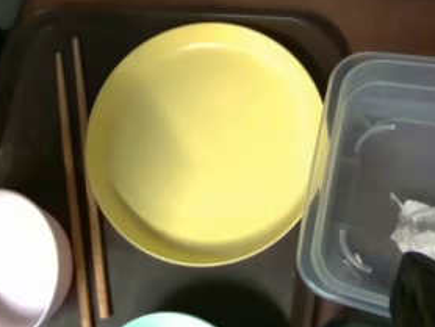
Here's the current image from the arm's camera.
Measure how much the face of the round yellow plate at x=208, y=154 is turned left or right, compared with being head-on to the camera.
Left by 14 degrees.
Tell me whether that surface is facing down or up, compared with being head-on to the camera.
Up.
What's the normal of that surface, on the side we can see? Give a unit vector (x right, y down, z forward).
x=-0.22, y=-0.15, z=-0.96
